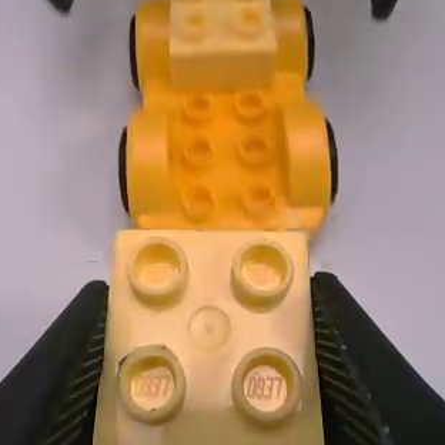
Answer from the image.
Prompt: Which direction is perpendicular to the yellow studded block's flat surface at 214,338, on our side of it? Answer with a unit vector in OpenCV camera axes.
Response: (0.00, -0.38, -0.92)

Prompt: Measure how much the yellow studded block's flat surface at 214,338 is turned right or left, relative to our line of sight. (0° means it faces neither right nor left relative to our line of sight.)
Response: Left by 1°.

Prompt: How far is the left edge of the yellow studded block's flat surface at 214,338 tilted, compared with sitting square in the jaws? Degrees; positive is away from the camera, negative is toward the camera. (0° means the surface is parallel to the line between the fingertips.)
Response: 1

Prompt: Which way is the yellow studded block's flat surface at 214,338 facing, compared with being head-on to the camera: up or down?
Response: Up.

